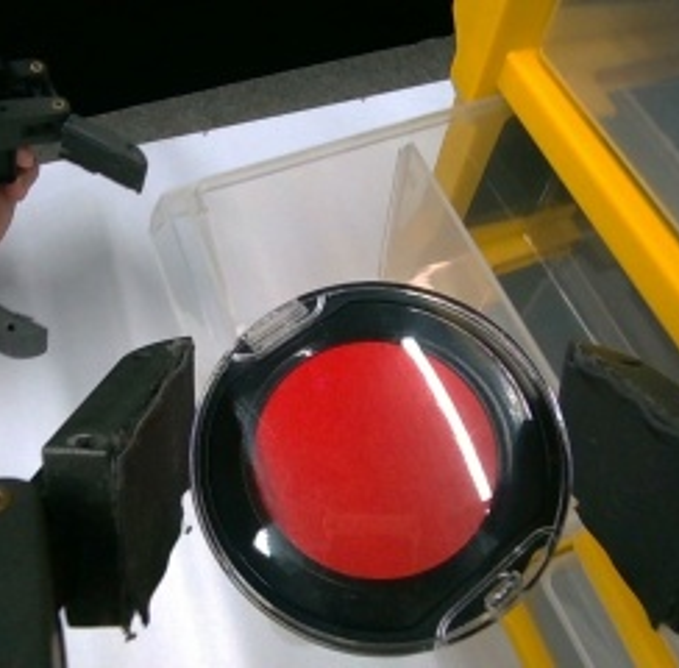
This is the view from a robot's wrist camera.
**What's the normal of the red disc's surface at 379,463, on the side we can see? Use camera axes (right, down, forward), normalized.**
(0.02, -0.48, -0.88)

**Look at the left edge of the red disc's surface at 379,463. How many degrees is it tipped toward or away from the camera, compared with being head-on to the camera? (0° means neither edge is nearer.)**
5 degrees toward

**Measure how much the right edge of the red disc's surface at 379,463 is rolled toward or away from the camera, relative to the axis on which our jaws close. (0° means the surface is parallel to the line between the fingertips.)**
2 degrees toward

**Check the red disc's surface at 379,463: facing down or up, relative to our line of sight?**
Up

